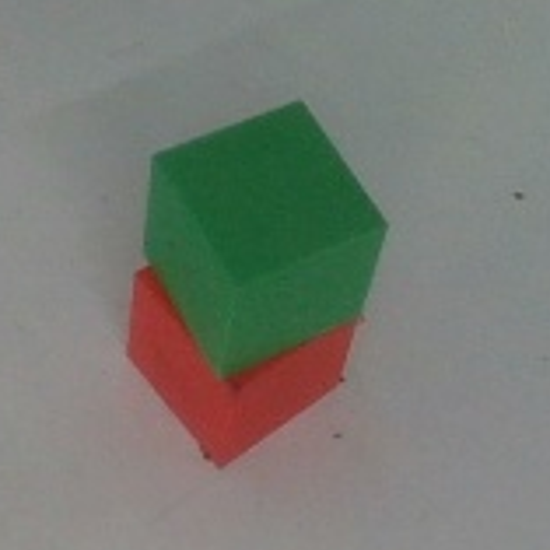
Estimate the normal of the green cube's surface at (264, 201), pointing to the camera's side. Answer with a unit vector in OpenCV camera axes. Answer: [0.14, -0.51, -0.85]
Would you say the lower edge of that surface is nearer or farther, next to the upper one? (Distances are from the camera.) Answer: Nearer.
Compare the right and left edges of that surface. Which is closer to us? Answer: Left.
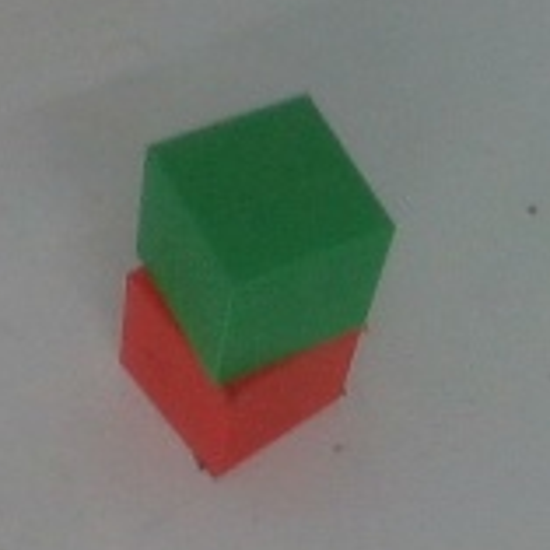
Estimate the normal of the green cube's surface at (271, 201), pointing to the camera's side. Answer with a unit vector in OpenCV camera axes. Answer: [0.15, -0.53, -0.84]
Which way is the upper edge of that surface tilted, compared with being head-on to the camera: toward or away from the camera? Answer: Away.
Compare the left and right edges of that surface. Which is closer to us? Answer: Left.
